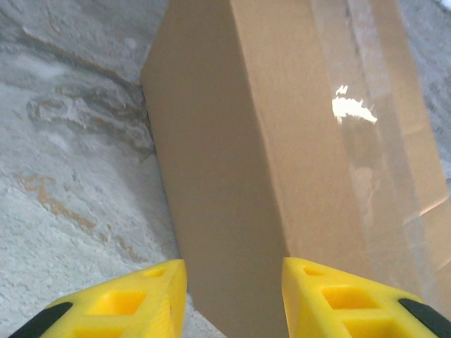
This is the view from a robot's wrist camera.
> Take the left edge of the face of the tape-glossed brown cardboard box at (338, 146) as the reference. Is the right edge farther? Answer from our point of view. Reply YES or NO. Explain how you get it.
Normal (right, down, forward): [0.36, -0.12, -0.92]
Result: YES
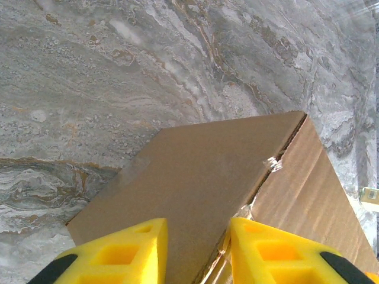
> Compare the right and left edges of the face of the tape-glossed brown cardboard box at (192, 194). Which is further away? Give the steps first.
Normal (right, down, forward): [-0.56, -0.75, -0.36]
Result: The left edge
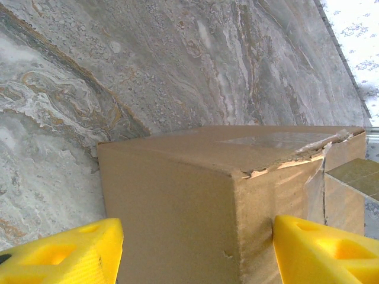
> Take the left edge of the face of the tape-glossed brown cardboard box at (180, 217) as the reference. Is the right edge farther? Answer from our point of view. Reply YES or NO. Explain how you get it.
Normal (right, down, forward): [-0.77, 0.17, -0.62]
Result: NO
